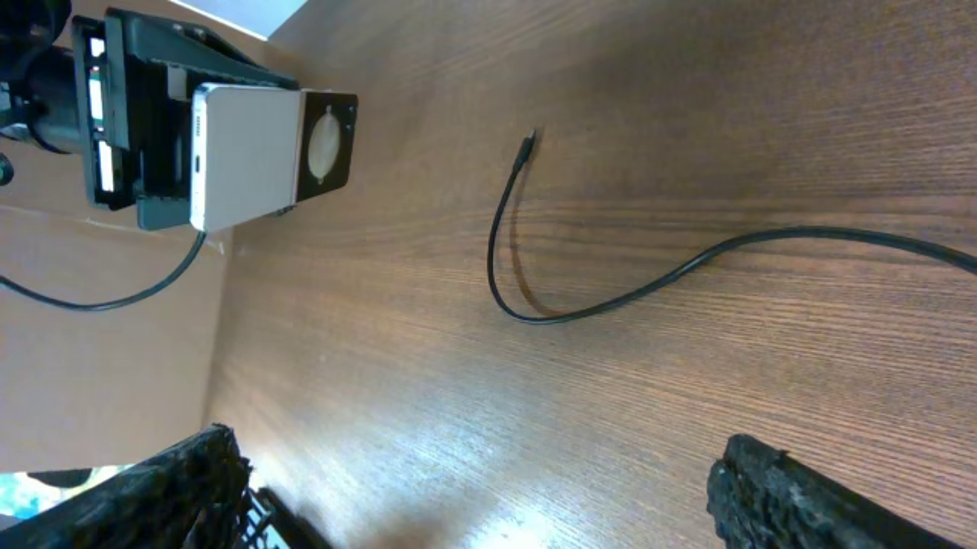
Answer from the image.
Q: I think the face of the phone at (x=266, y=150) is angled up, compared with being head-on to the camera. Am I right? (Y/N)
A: N
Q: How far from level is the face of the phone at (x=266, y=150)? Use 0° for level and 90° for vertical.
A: 48°
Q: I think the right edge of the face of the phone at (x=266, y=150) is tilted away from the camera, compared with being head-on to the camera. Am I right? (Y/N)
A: Y
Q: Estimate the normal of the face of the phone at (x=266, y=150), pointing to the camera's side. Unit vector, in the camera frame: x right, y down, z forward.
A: [0.96, 0.26, -0.11]
